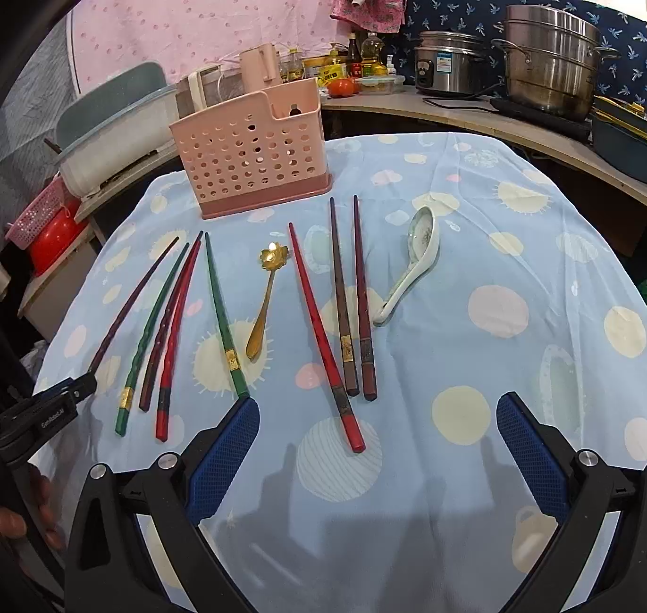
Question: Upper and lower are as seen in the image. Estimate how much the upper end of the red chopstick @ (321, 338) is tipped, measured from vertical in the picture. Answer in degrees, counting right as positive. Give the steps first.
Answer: Ends: upper (289, 222); lower (360, 452)
Result: -17

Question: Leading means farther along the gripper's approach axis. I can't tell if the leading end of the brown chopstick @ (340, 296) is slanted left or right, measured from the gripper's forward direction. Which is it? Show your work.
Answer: Ends: upper (331, 197); lower (352, 396)
Axis, lower to upper (right, down, forward): [-0.04, -0.72, 0.69]
Fingers: [0.18, -0.22, 0.96]
Result: Left.

